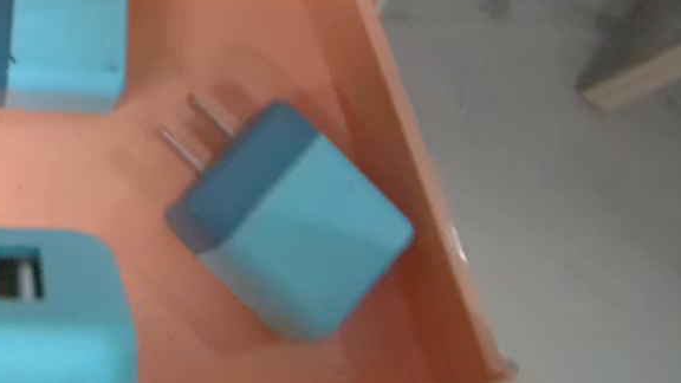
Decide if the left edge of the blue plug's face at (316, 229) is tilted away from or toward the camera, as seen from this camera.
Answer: toward the camera
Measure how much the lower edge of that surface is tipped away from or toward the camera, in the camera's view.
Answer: 6 deg toward the camera
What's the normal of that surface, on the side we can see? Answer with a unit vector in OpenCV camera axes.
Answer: (0.42, -0.14, -0.90)
